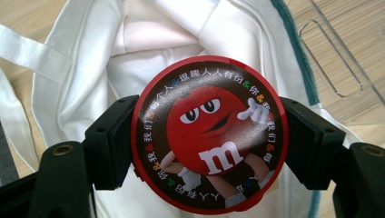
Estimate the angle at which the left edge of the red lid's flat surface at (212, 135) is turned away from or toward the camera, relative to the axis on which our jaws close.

0°.

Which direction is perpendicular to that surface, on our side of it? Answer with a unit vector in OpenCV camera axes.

(0.00, -0.05, -1.00)

